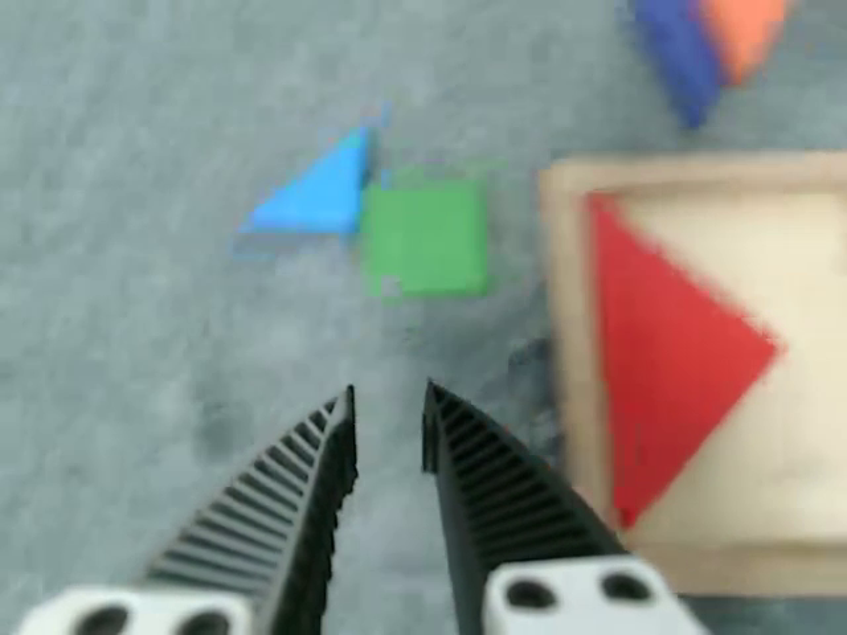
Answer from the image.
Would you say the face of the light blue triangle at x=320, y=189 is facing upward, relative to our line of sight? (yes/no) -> yes
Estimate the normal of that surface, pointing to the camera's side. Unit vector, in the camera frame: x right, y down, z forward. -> x=-0.03, y=-0.22, z=-0.97
